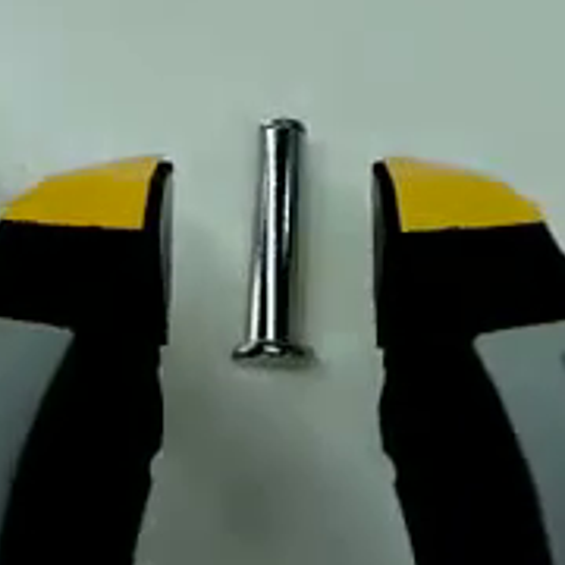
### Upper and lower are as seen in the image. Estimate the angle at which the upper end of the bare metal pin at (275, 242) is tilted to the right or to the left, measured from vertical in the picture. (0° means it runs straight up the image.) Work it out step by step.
Ends: upper (281, 120); lower (269, 363)
Result: 3 deg to the right

